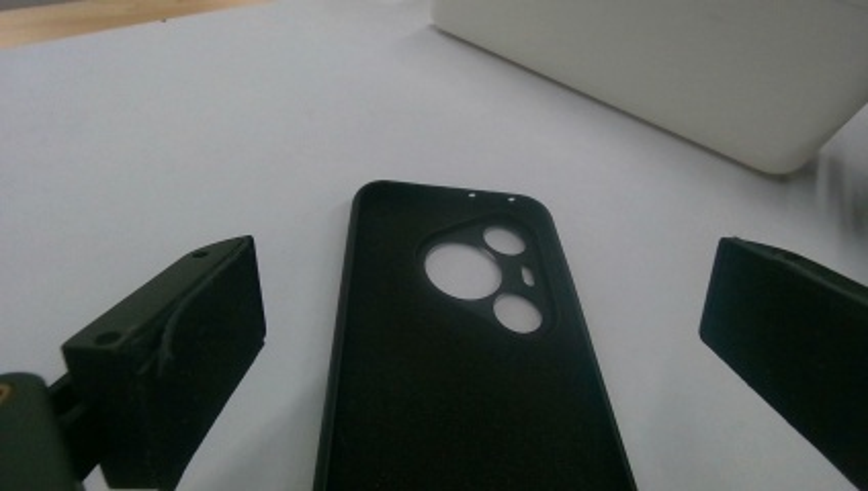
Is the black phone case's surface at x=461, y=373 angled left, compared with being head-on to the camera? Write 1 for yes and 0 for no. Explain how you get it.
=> Normal (right, down, forward): (0.18, -0.69, -0.71)
Result: 0
